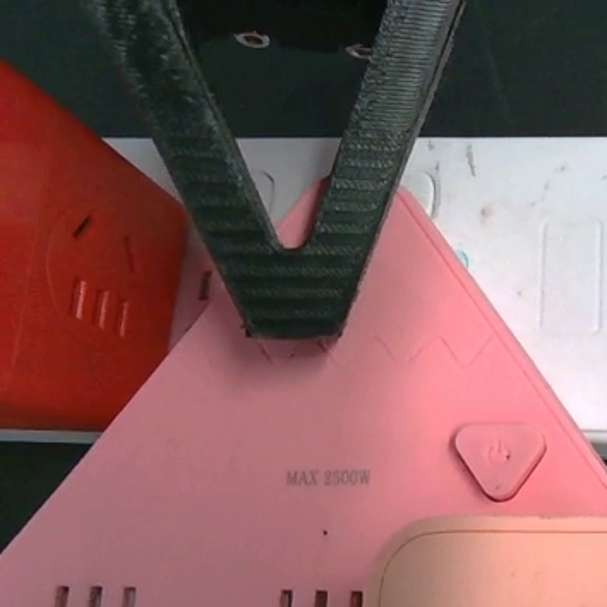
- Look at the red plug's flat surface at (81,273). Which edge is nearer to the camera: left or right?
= Left.
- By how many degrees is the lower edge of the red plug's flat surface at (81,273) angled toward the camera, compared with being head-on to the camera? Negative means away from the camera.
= 4
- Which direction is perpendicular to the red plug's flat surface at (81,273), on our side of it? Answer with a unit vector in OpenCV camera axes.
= [0.91, -0.01, -0.42]
